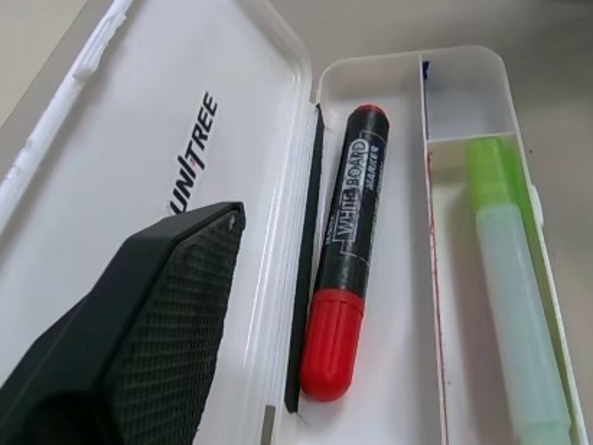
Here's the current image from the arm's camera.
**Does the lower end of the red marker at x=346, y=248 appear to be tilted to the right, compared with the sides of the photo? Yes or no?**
no

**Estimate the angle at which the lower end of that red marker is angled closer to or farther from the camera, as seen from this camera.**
33° closer

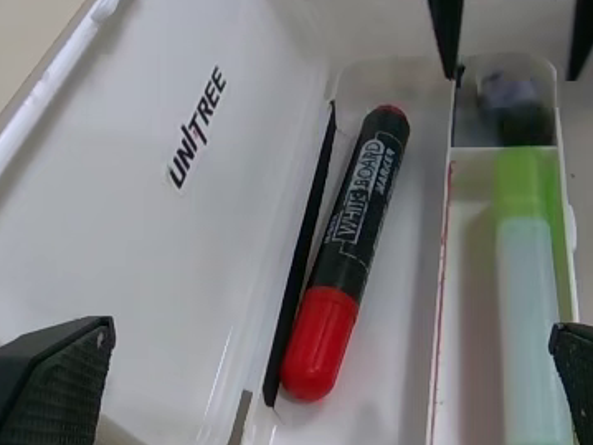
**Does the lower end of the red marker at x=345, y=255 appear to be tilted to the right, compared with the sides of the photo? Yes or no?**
no

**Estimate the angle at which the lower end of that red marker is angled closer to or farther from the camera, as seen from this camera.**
40° closer

